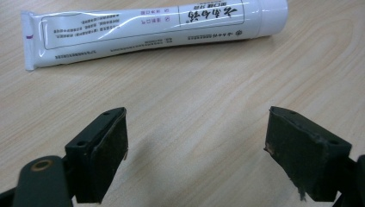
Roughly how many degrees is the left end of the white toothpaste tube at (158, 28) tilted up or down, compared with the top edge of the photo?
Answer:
Down by 6 deg.
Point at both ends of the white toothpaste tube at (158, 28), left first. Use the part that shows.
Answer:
(14, 44) and (287, 16)
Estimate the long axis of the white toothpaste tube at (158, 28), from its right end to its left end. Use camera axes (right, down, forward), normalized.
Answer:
(-1.00, 0.08, 0.05)
